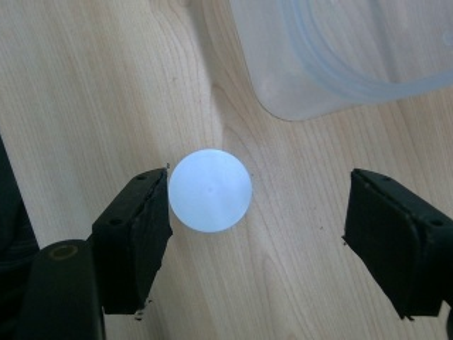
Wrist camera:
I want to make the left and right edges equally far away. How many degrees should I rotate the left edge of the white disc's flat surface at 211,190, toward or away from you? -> Turn it 2 degrees away from me
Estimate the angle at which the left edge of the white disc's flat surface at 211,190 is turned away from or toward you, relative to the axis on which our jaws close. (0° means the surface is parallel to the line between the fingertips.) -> 5 degrees toward
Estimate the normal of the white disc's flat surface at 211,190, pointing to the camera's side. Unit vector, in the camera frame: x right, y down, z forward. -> x=0.08, y=-0.03, z=-1.00
